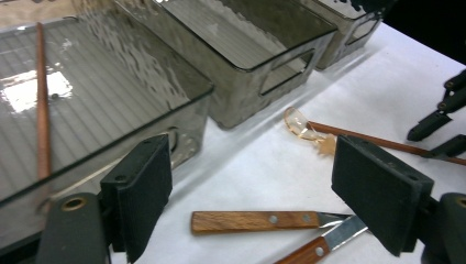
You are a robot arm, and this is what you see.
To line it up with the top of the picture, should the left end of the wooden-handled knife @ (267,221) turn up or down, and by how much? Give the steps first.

Ends: left (191,222); right (349,219)
Result: turn it up by 1 deg

